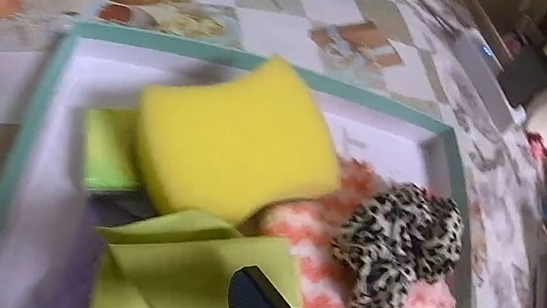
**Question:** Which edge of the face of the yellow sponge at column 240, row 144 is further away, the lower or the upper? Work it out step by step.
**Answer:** Normal (right, down, forward): (0.49, -0.34, -0.80)
Result: the upper edge

